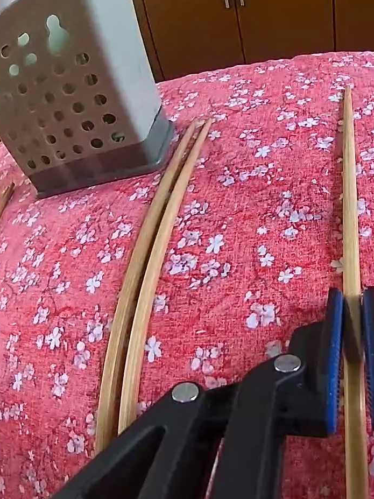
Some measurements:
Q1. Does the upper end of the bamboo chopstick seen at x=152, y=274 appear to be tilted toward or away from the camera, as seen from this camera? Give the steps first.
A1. Ends: upper x=208, y=120; lower x=125, y=434
Axis, lower to upper (right, down, forward): (0.22, -0.82, 0.53)
Result: away from the camera

